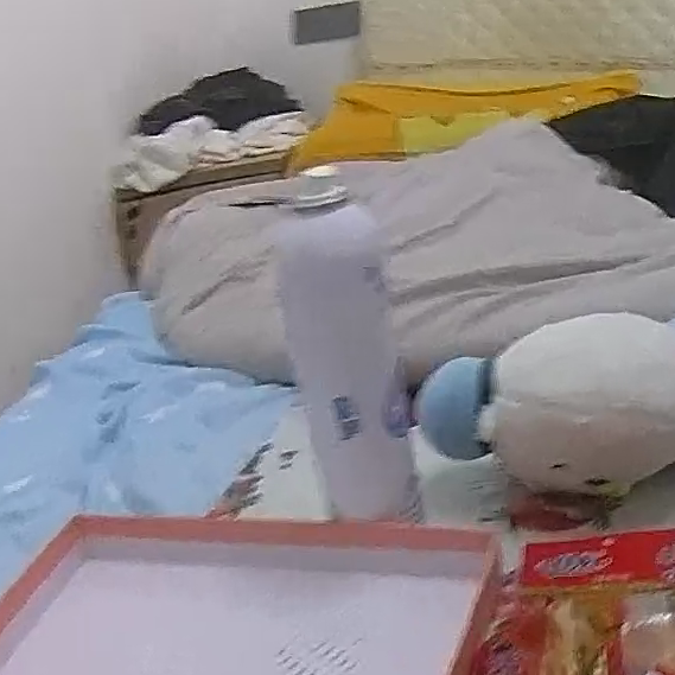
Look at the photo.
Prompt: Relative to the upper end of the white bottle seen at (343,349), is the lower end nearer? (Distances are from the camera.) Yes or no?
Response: No.

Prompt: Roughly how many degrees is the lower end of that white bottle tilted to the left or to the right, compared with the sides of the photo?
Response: Right by 9 degrees.

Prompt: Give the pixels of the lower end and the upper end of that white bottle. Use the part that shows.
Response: (379,528) and (320,170)

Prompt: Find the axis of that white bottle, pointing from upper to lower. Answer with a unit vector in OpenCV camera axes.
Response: (0.19, 0.94, 0.30)

